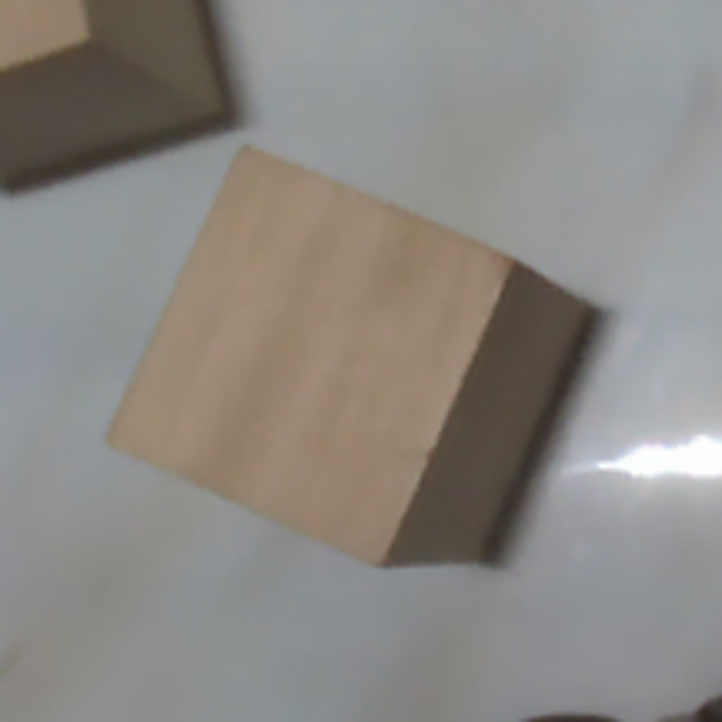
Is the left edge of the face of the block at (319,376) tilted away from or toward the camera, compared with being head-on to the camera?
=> away from the camera
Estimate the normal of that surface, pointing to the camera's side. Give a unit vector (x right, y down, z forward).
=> x=-0.32, y=-0.09, z=-0.94
